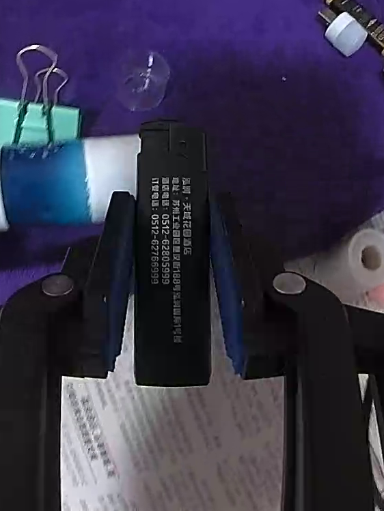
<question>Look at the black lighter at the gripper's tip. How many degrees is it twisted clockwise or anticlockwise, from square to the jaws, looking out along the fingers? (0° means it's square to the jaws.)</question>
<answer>Clockwise by 1 deg</answer>
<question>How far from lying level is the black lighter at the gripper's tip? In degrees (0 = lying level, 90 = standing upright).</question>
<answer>5 deg</answer>
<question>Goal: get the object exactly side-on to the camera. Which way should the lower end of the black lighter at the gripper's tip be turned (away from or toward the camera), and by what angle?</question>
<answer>Turn it away from the camera by 6 deg</answer>
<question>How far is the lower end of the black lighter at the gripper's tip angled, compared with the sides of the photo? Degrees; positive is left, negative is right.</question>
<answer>1</answer>
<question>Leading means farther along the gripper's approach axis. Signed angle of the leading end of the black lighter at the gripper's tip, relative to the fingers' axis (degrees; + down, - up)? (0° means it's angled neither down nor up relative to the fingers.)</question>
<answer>-48</answer>
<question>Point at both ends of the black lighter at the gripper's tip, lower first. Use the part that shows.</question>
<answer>(171, 387) and (174, 121)</answer>
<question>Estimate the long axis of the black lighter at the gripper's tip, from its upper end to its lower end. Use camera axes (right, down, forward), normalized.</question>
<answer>[0.00, 1.00, -0.10]</answer>
